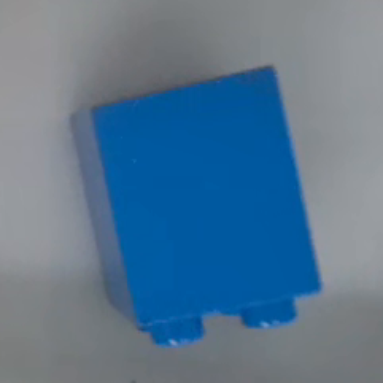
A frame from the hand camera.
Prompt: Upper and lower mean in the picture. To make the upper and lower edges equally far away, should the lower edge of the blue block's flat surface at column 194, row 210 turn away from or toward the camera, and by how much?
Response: turn it 2 deg toward the camera

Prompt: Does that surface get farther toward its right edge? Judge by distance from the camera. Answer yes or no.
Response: yes

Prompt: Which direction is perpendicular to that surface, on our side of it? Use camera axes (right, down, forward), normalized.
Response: [0.20, 0.03, -0.98]

